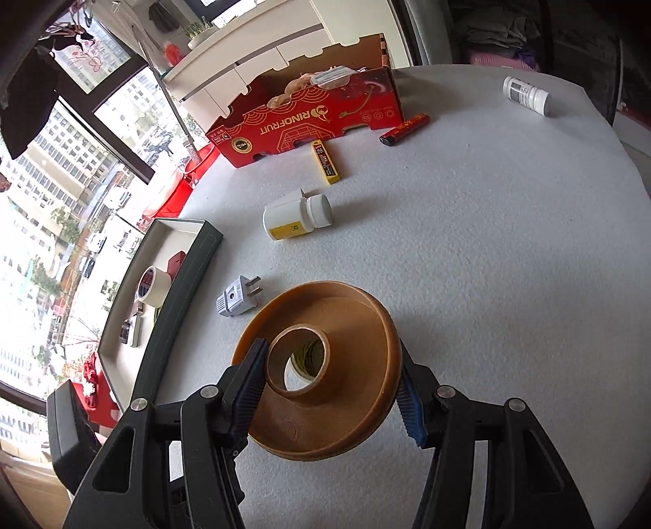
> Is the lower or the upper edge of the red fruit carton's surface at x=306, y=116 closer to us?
The upper edge
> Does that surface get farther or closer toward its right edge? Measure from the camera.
Closer
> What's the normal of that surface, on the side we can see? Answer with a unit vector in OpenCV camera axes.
(-0.14, 0.90, -0.41)
